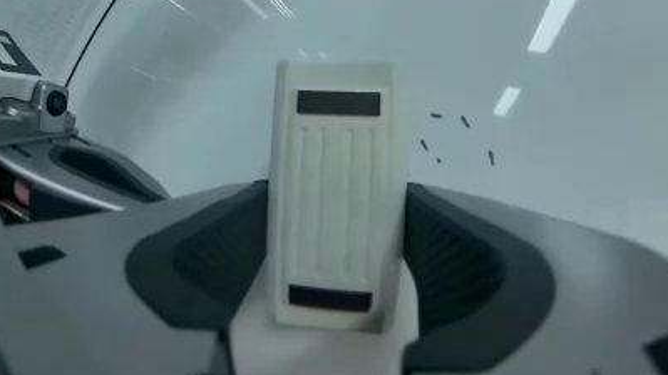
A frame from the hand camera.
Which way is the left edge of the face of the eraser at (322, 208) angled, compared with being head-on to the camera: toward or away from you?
away
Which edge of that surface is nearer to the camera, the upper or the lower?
upper
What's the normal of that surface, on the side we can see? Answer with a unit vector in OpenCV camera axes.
(-0.10, 0.17, -0.98)
